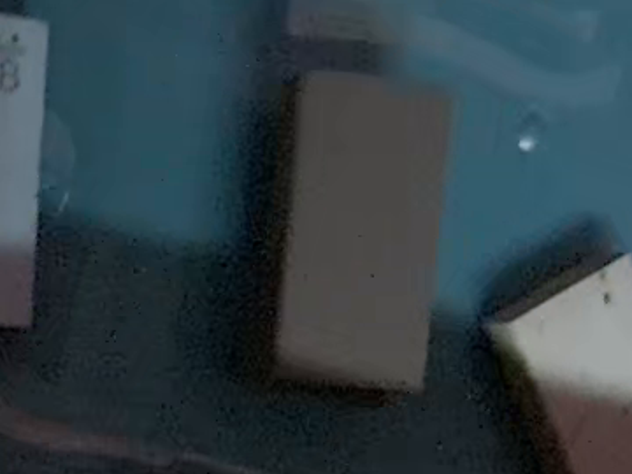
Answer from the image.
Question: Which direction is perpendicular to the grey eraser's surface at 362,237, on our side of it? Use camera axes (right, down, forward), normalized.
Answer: x=0.37, y=-0.05, z=-0.93

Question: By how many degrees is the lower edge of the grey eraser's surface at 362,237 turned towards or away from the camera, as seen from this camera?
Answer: 3 degrees towards the camera

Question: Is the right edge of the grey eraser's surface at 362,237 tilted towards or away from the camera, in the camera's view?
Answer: away from the camera

